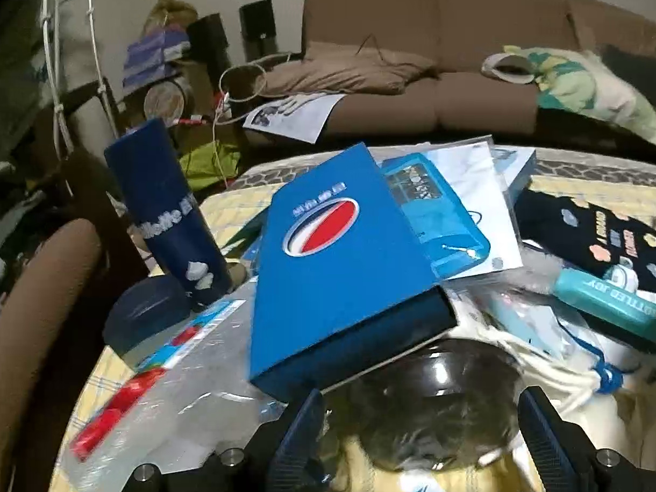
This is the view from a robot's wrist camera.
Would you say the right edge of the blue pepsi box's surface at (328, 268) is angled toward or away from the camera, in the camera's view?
Toward
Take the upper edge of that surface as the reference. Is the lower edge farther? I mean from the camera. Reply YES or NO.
NO
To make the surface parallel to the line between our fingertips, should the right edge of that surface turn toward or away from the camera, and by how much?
Turn it 18° away from the camera
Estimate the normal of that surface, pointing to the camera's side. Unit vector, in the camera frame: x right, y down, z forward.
(-0.46, -0.72, -0.52)
